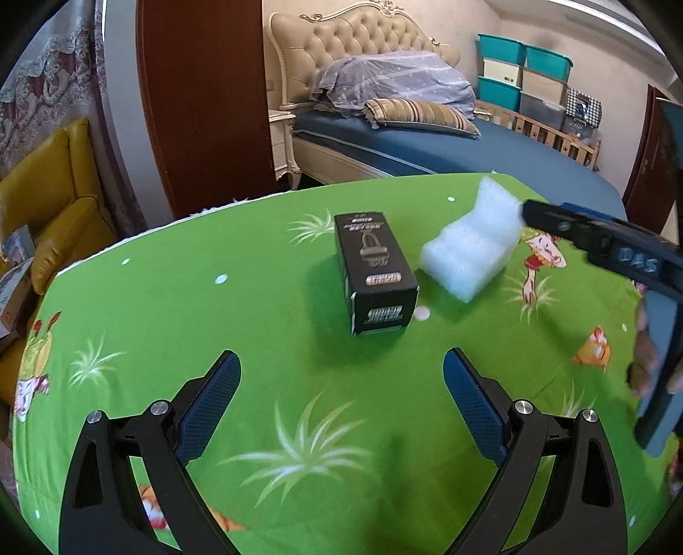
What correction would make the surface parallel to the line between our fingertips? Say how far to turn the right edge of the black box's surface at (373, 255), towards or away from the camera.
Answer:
Turn it 1° away from the camera.
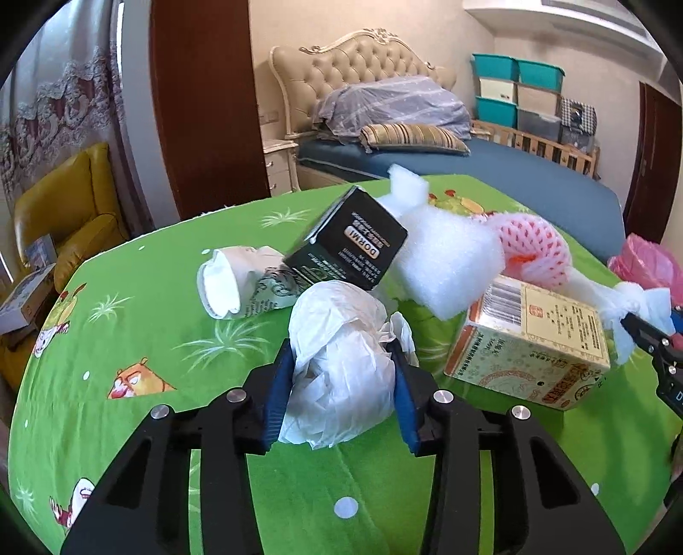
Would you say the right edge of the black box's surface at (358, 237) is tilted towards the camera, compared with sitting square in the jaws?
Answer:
No.
